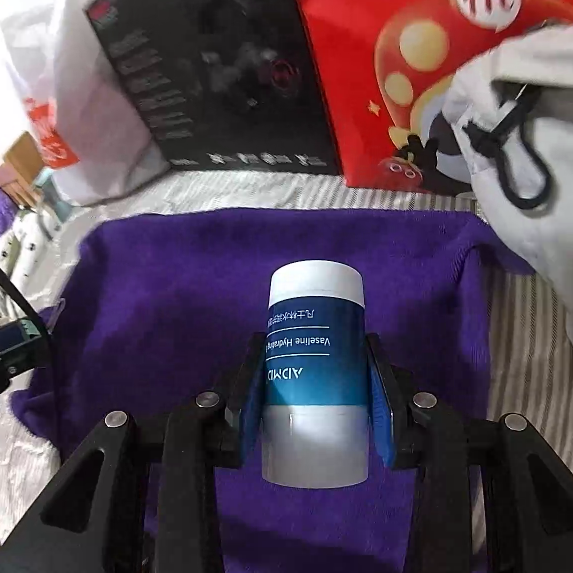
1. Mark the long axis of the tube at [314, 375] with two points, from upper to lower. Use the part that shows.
[312, 260] and [317, 489]
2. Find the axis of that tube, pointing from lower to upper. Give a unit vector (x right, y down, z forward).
x=0.02, y=-0.92, z=0.40
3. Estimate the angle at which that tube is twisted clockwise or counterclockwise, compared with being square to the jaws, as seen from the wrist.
Counterclockwise by 2°
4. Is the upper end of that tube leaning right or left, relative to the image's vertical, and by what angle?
Left by 1°
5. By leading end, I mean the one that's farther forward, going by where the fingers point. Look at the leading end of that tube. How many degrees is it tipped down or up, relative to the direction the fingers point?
Up by 47°
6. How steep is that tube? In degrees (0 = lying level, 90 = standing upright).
8°
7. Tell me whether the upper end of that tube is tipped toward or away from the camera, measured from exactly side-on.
Away
